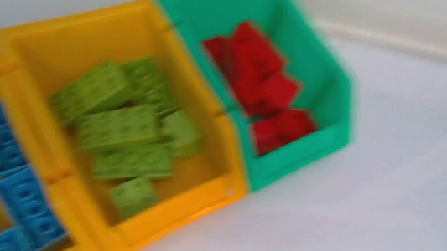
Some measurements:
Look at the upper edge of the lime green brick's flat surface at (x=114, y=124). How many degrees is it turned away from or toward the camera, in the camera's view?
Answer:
22° away from the camera
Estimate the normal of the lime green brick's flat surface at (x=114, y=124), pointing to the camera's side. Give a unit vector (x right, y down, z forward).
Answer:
(0.01, -0.37, -0.93)
